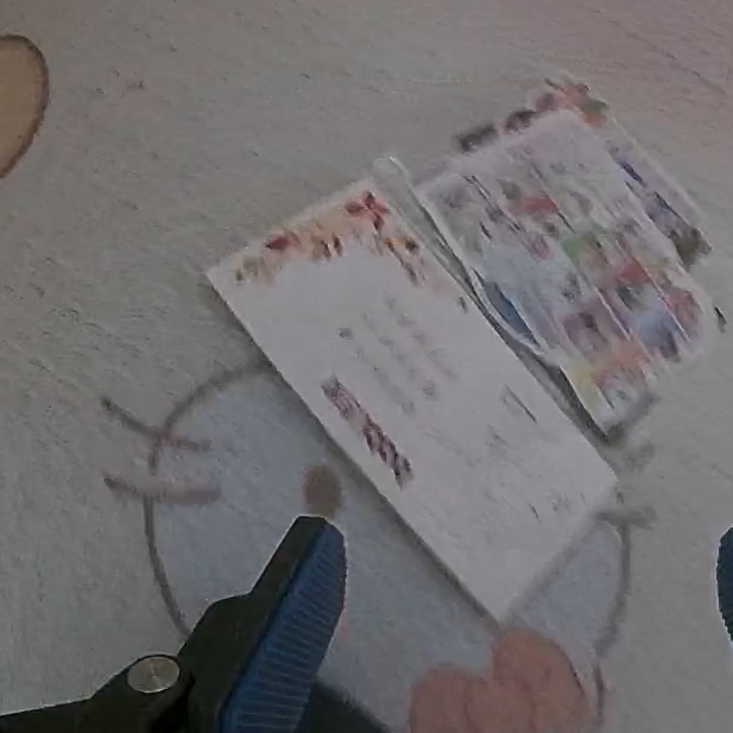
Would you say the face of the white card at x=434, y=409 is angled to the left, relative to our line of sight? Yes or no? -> no
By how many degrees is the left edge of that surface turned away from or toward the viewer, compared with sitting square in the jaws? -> 22° toward
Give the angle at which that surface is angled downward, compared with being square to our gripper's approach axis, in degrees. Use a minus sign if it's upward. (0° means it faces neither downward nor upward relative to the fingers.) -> -34
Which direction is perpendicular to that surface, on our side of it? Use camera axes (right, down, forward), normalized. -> [0.17, -0.27, -0.95]
